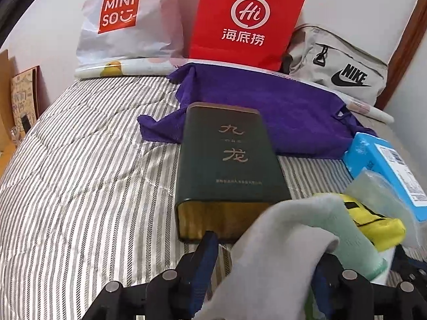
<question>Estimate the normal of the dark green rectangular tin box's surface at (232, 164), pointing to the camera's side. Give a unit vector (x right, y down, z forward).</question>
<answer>[0.12, -0.72, -0.69]</answer>
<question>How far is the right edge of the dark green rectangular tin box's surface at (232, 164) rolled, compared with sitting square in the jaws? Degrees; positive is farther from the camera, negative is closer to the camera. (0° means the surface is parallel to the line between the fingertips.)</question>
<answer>15</answer>
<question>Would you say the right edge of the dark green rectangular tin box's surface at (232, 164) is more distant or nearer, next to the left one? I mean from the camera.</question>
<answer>more distant</answer>
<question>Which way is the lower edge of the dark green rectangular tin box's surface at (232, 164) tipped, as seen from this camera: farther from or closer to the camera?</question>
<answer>closer</answer>
